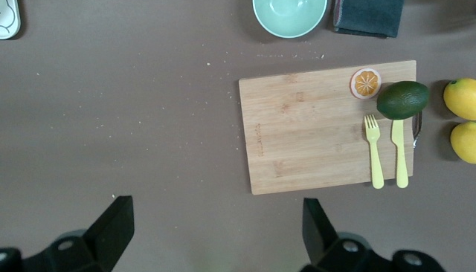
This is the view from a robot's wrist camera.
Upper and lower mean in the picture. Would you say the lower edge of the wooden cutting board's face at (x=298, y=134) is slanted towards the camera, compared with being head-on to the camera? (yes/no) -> No
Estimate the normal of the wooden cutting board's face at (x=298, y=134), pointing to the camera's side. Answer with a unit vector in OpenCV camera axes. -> [0.00, 0.34, -0.94]
